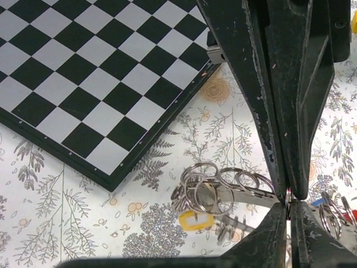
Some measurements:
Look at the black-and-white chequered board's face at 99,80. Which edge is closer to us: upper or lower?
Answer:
Lower.
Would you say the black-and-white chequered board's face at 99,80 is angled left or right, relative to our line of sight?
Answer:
Left.
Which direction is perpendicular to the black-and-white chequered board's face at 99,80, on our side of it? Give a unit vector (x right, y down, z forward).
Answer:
x=-0.18, y=-0.38, z=-0.91
